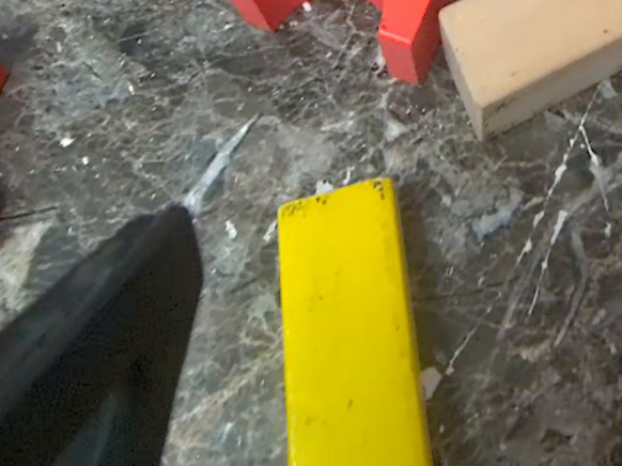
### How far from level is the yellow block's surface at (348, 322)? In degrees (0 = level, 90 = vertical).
0°.

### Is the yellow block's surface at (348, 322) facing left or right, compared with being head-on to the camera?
Left.

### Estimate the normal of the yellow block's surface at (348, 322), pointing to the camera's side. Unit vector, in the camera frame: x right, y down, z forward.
[-0.21, -0.19, -0.96]

